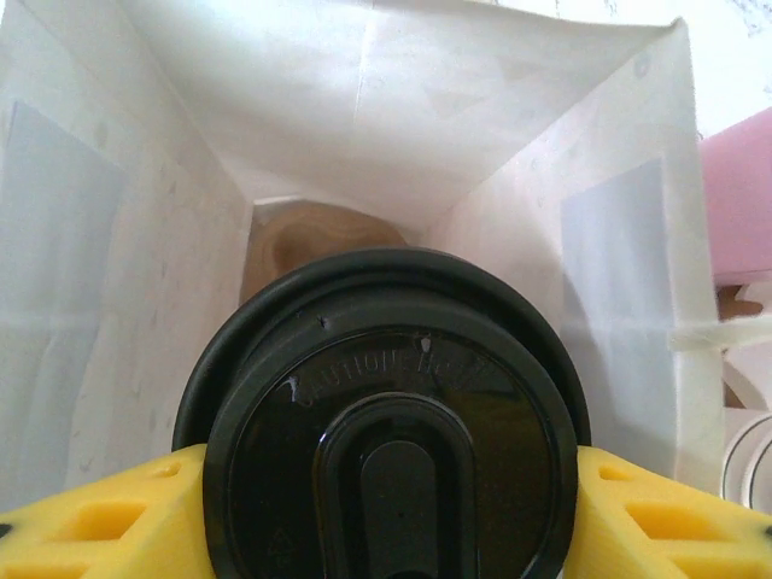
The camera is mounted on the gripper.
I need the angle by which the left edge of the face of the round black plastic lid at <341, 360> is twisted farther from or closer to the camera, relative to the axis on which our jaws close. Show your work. Normal (right, down, forward): [0.07, -0.01, -1.00]
Line between the fingertips: [1.00, 0.00, -0.01]
Result: closer to the camera by 4°
